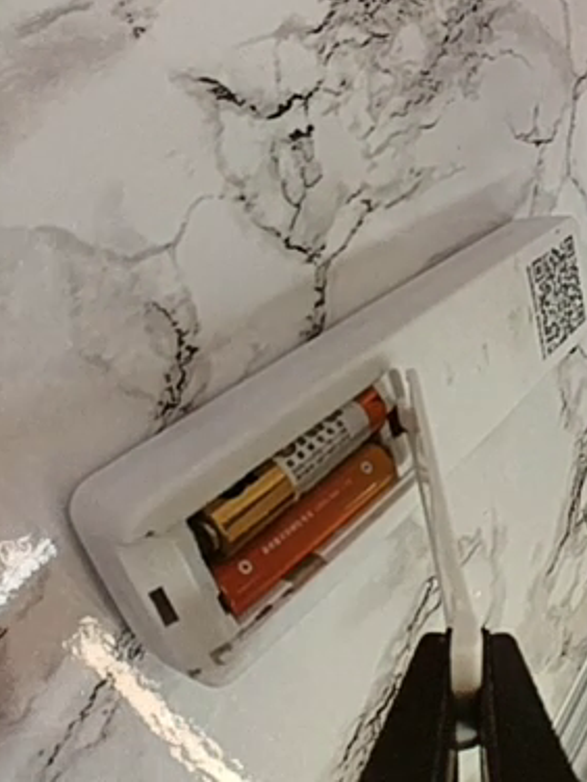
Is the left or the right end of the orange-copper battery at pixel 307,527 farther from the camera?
Right
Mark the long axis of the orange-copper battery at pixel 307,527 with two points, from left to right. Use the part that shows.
223,600 and 389,454
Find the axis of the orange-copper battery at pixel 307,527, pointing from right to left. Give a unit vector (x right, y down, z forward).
x=-0.69, y=0.48, z=-0.54
